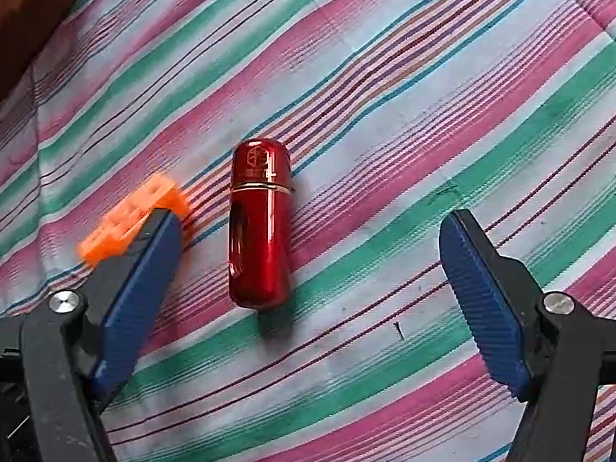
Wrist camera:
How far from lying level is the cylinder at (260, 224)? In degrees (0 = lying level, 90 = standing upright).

1°.

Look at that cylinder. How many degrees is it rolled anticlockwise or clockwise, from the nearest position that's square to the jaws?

2° anticlockwise.

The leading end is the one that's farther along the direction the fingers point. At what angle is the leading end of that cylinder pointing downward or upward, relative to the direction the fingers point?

47° upward.

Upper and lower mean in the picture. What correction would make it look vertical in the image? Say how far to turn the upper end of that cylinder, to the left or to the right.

0°.

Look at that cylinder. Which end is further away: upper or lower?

The upper end.

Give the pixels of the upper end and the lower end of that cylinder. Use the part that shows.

(261, 137) and (260, 310)

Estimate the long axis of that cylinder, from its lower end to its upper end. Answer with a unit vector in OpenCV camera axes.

(-0.03, -0.98, 0.18)

